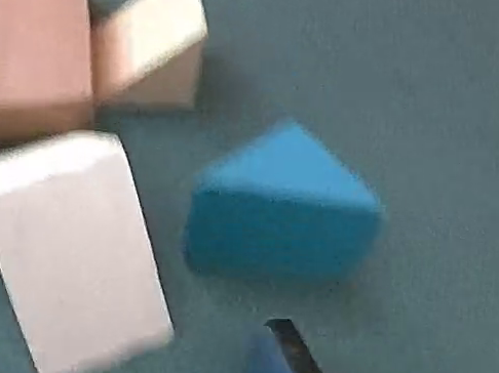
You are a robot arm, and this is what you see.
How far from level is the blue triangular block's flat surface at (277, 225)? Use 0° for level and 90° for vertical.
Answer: 85 degrees.
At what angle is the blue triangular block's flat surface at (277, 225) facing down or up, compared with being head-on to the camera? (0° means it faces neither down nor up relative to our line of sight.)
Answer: Down by 51 degrees.
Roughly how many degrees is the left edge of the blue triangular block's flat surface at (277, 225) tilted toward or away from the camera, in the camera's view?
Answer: 0 degrees.
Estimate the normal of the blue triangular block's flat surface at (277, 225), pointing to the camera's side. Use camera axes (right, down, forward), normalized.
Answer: (-0.03, 0.74, -0.67)
